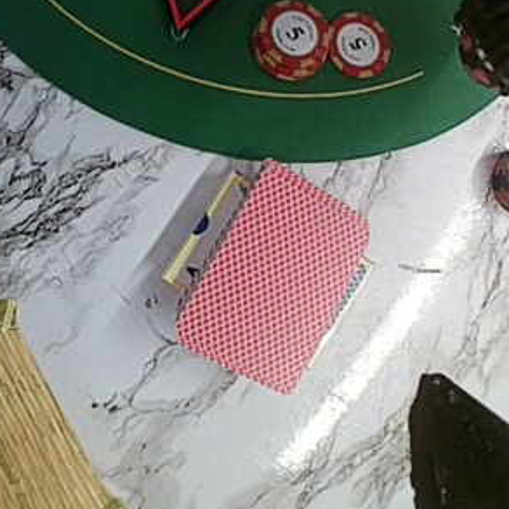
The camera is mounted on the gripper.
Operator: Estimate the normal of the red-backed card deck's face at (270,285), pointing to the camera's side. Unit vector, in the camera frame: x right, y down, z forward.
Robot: (0.18, 0.02, -0.98)
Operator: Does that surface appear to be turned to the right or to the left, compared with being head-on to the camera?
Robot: Right.
